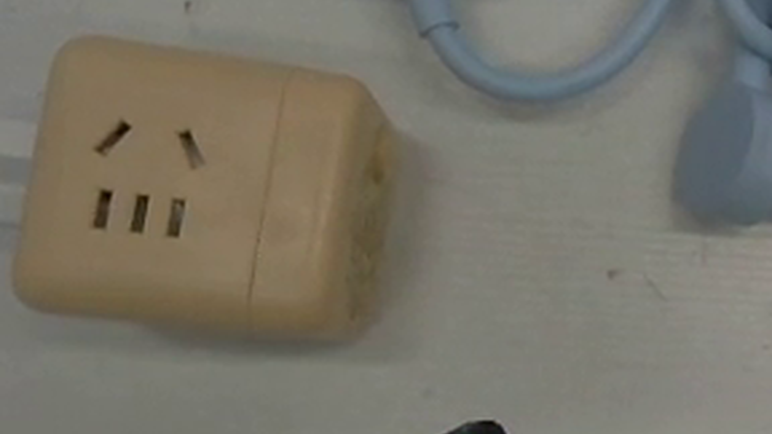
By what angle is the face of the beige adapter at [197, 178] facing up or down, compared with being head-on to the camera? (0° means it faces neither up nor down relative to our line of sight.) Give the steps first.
Normal (right, down, forward): (-0.12, -0.14, -0.98)
Result: Up by 10 degrees
